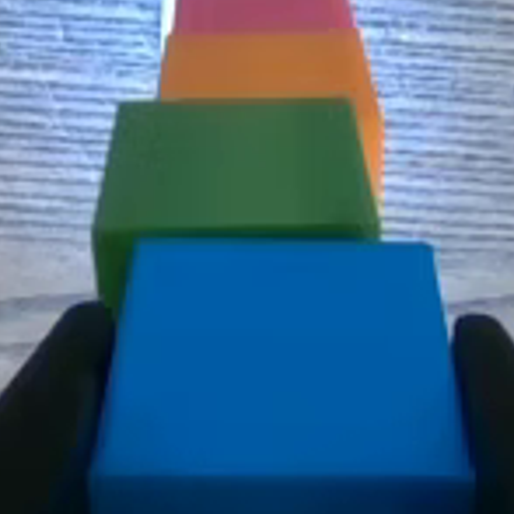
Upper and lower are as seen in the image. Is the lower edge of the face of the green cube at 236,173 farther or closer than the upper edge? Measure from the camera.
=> closer
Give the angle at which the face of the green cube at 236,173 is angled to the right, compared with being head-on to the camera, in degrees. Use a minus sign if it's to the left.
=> -5
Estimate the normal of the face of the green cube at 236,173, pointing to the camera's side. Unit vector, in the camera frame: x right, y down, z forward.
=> (-0.04, -0.75, -0.66)
